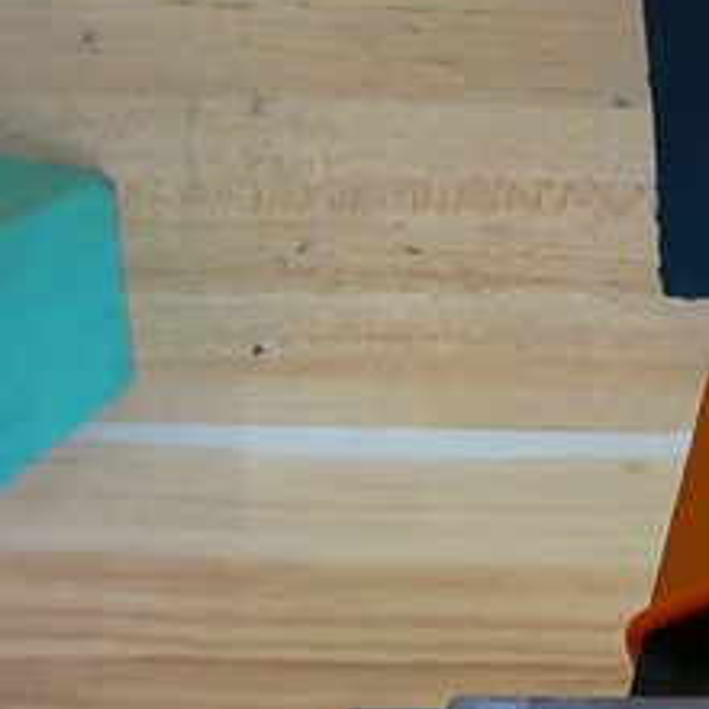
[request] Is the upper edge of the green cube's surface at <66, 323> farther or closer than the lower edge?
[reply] Closer.
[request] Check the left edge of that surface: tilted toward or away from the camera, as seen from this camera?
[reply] Toward.
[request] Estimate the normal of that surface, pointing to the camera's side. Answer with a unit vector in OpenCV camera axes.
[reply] [0.91, 0.14, -0.38]
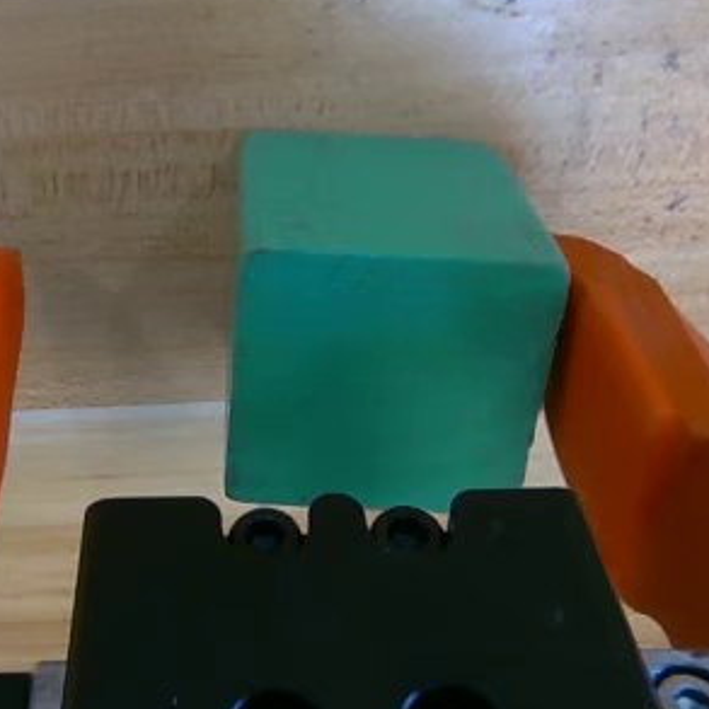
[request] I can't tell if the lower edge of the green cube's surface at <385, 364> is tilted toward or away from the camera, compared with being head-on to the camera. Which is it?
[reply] Away.
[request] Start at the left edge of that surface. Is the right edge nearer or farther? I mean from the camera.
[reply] Farther.
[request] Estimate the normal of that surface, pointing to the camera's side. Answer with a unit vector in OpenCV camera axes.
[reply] [0.11, 0.53, -0.84]
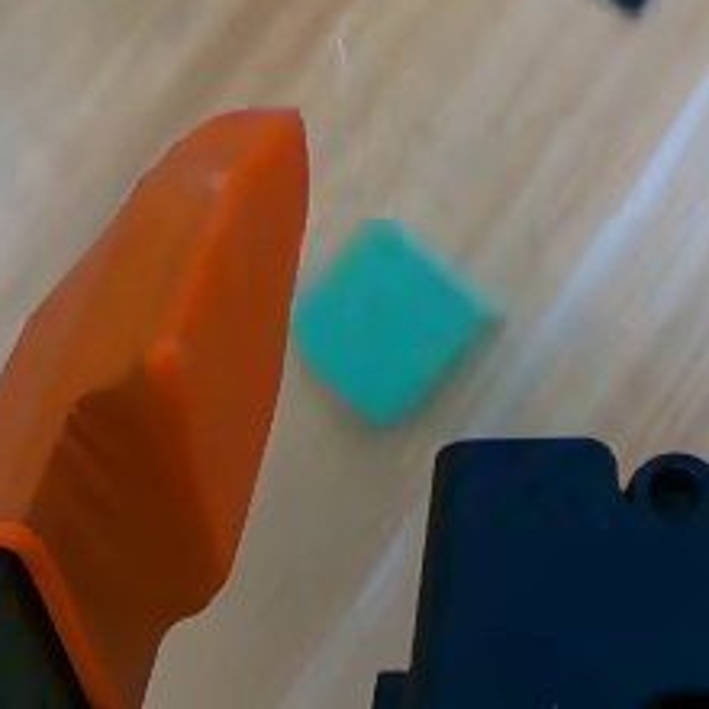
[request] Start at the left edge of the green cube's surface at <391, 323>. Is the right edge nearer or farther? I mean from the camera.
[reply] Nearer.
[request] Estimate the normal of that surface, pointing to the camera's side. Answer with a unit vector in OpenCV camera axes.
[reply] [-0.25, 0.01, -0.97]
